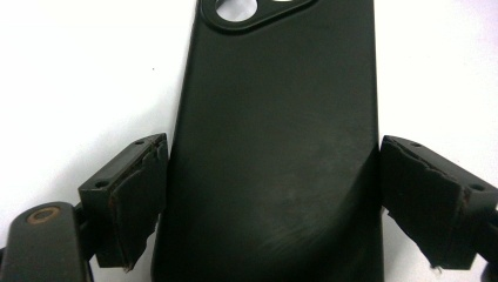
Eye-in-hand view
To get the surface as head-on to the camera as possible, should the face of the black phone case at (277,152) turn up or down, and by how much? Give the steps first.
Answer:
Normal (right, down, forward): (0.00, -0.23, -0.97)
Result: turn it 11° down
